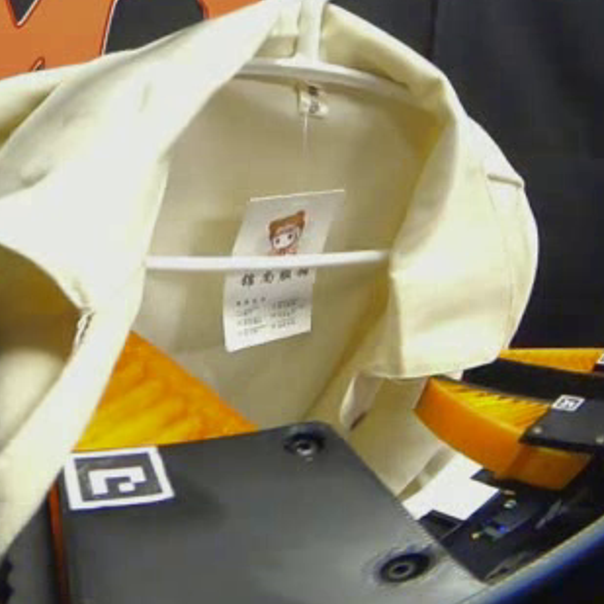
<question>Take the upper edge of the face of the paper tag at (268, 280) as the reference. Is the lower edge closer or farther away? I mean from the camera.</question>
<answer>Farther away</answer>
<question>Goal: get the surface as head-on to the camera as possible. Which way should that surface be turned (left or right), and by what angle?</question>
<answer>Turn it left by 36 deg</answer>
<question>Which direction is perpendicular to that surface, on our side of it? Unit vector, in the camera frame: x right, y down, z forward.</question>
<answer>x=0.59, y=0.36, z=-0.72</answer>
